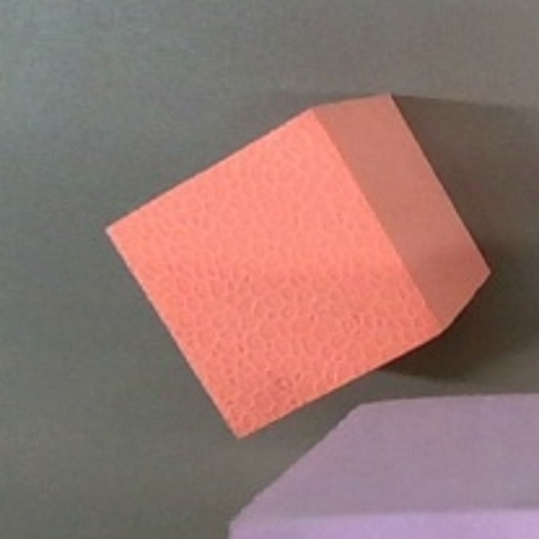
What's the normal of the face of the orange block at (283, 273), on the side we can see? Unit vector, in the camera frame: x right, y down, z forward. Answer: x=-0.37, y=0.21, z=-0.91
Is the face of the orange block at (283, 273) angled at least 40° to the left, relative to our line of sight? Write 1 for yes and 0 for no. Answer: 0
